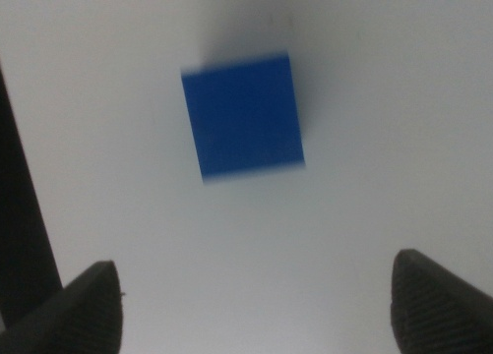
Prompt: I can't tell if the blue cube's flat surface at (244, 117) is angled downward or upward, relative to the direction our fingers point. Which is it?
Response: Up.

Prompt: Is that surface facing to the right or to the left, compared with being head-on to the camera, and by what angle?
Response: Left by 3°.

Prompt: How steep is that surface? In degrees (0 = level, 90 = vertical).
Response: 2°.

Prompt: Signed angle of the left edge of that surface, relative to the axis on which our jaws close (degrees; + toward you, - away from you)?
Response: -3

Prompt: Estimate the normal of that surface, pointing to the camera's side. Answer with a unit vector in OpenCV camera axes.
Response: x=-0.06, y=0.23, z=-0.97

